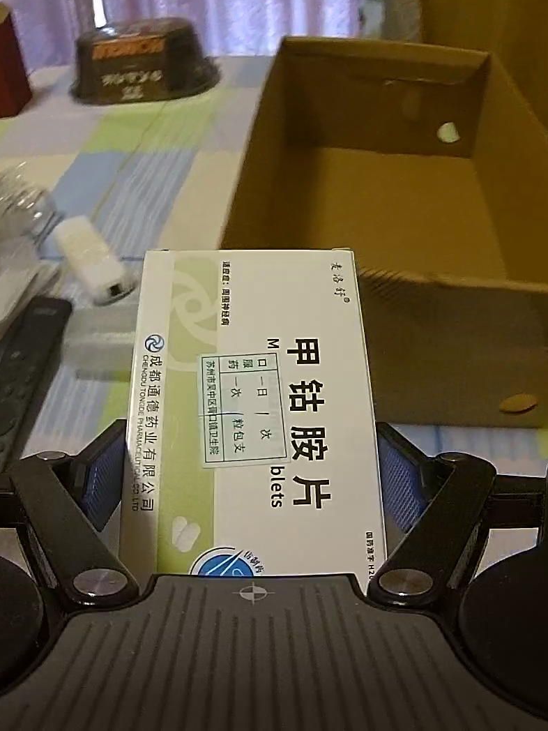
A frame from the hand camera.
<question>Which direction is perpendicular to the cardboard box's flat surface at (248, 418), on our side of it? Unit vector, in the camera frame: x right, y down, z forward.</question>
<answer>(0.04, -0.41, -0.91)</answer>
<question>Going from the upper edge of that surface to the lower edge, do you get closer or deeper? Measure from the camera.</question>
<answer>Closer</answer>
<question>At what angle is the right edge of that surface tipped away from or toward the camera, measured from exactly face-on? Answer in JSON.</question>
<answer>{"direction": "none", "degrees": 0}</answer>
